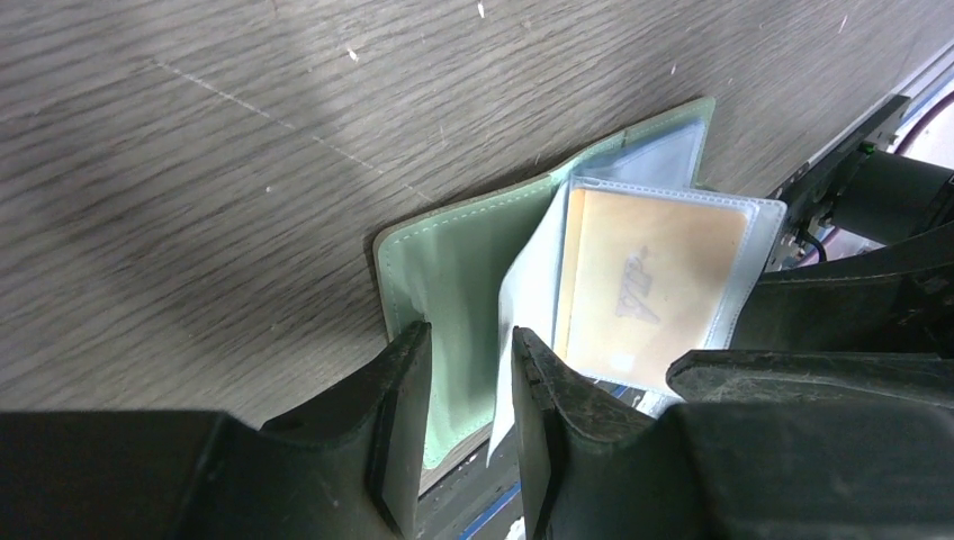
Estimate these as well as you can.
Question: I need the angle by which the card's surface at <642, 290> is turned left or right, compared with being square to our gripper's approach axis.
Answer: Left by 23°.

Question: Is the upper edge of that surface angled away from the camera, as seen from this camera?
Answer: No.

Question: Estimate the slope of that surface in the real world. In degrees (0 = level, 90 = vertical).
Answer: 61°.

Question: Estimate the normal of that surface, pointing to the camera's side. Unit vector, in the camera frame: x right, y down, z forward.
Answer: (-0.38, 0.52, -0.77)

